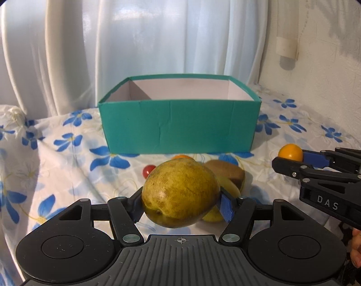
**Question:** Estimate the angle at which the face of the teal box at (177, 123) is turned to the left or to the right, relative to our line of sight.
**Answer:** 0 deg

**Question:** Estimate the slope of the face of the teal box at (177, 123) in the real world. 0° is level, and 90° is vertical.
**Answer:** 90 deg

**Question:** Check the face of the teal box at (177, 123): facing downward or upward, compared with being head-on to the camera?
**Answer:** down

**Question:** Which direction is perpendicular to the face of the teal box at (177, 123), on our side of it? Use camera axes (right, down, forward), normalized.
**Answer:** (0.02, 0.58, -0.81)

